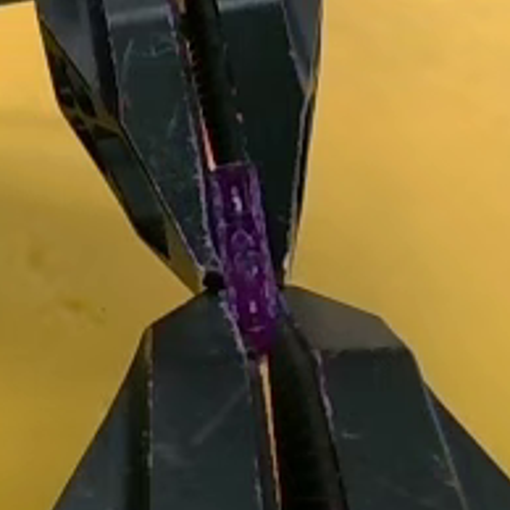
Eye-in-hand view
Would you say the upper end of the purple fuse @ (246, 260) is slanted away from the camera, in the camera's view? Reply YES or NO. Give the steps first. Ends: upper (228, 164); lower (263, 356)
Axis, lower to upper (right, down, forward): x=-0.13, y=-0.69, z=0.71
Result: YES
